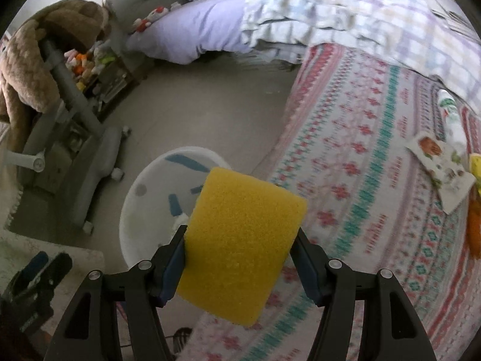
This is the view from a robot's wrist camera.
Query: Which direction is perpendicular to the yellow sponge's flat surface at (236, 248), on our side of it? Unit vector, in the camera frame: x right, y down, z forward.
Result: x=-0.11, y=-0.18, z=-0.98
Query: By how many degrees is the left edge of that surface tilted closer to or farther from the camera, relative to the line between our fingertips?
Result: farther by 7 degrees
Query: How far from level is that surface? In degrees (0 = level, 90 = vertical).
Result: 17 degrees
